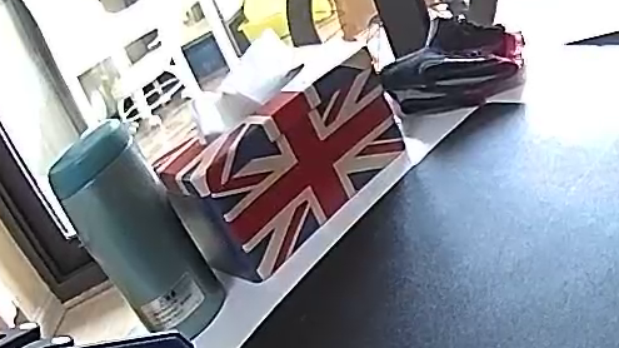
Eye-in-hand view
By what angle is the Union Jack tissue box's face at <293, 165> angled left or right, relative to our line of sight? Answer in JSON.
{"direction": "right", "degrees": 32}

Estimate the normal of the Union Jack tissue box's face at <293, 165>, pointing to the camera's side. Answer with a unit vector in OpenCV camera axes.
(0.54, 0.10, -0.84)

